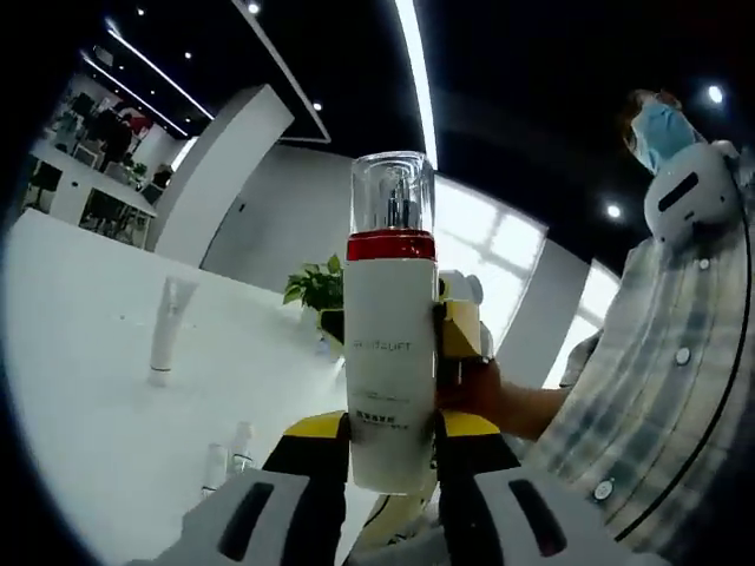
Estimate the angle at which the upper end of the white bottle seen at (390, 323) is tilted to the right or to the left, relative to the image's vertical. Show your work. Ends: upper (390, 152); lower (390, 492)
Result: 0°.
